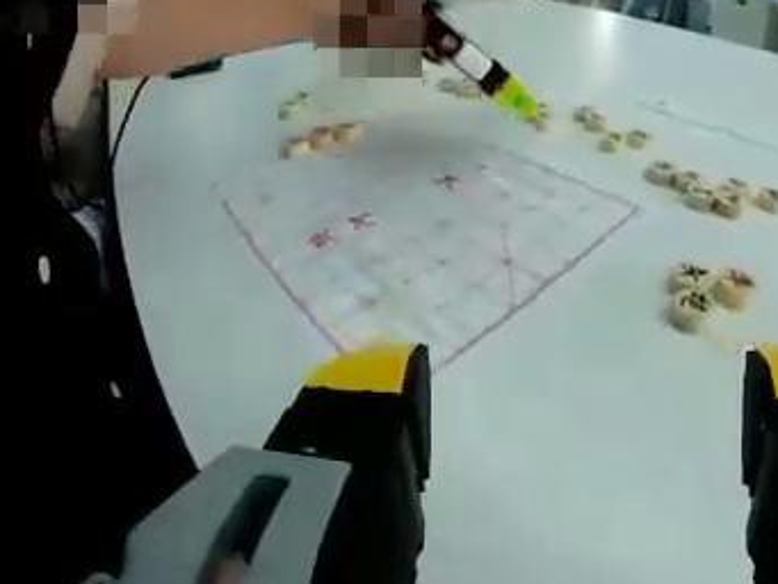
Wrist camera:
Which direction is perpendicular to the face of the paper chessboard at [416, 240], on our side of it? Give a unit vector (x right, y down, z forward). [-0.12, -0.73, -0.67]
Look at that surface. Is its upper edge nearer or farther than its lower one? Farther
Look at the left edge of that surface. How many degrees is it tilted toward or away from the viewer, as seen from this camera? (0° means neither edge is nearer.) Away by 7°
